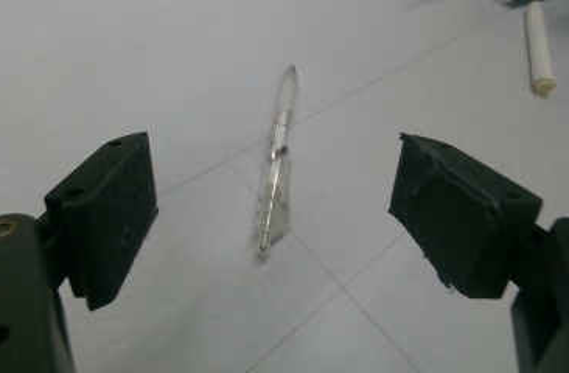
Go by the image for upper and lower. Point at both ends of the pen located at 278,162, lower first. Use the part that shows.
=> 268,255 and 289,65
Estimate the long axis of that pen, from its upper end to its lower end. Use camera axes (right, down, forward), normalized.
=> [-0.07, 0.81, -0.59]
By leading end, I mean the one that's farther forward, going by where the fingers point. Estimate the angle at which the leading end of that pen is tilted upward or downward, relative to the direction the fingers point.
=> 37 degrees up
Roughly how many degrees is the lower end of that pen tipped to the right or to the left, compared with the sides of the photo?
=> 6 degrees left
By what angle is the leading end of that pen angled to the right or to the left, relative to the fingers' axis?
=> 9 degrees right
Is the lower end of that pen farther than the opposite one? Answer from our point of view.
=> no
